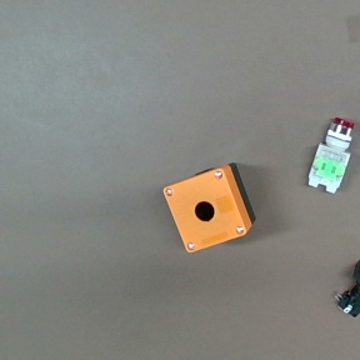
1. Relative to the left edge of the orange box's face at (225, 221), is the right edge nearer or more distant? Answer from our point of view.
Nearer.
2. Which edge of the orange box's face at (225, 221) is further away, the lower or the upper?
Lower.
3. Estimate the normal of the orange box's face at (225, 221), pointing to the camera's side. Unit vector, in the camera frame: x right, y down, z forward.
x=-0.30, y=0.15, z=-0.94
